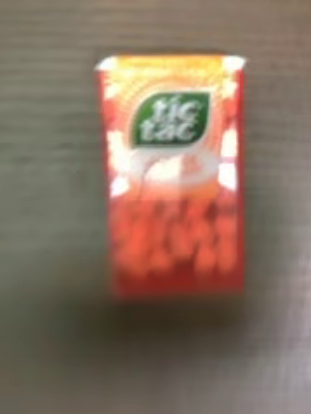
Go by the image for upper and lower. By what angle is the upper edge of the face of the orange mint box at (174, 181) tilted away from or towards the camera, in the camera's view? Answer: towards by 6 degrees
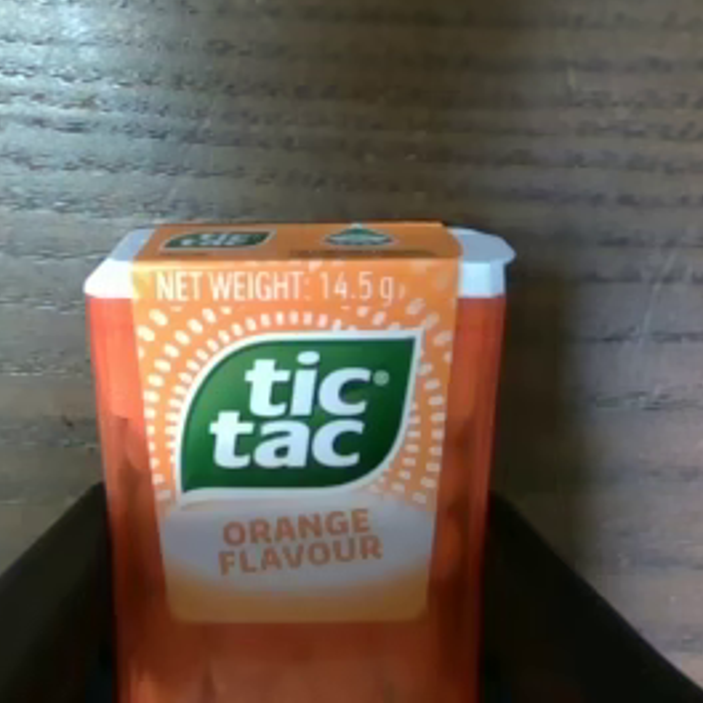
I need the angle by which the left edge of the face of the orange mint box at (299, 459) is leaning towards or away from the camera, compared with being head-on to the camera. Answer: towards by 1 degree
